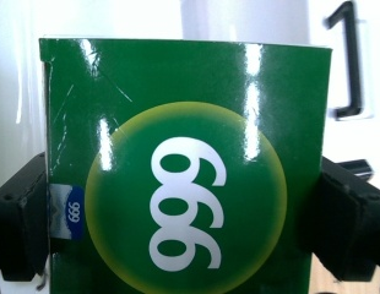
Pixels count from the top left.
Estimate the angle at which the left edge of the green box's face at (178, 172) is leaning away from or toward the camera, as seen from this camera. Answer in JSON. {"direction": "toward", "degrees": 5}
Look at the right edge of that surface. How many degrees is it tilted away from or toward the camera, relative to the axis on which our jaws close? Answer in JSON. {"direction": "toward", "degrees": 1}
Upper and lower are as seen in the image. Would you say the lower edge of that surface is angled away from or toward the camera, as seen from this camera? away
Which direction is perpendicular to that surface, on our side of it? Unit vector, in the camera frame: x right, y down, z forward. [0.12, 0.15, -0.98]
